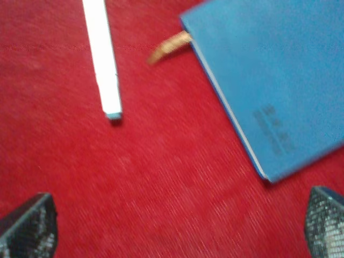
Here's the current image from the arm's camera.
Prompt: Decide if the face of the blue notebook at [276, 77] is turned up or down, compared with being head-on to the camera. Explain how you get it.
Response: Normal (right, down, forward): x=0.00, y=-0.07, z=-1.00
Result: Up.

